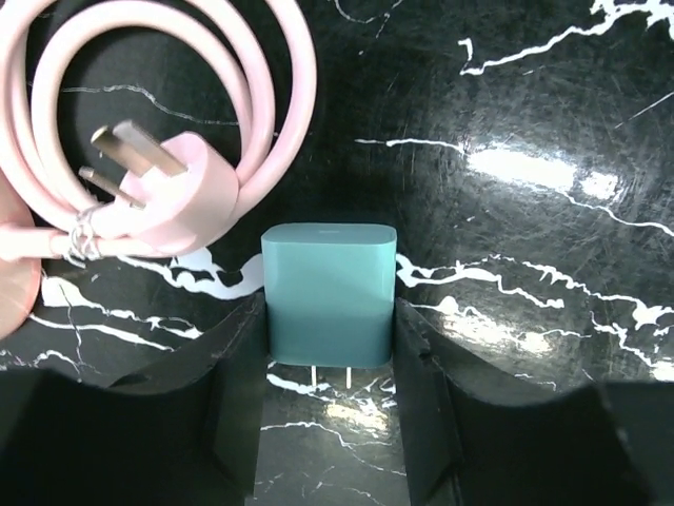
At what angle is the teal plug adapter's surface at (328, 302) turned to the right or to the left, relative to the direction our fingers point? left by 4 degrees
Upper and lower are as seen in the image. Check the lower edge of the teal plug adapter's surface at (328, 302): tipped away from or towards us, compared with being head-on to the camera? away
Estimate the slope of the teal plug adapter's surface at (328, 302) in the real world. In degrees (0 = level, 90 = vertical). 3 degrees
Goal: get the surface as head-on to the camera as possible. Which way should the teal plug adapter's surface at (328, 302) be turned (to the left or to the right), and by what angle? turn it right by 5 degrees
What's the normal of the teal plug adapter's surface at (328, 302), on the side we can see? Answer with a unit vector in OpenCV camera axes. x=-0.06, y=0.25, z=-0.97
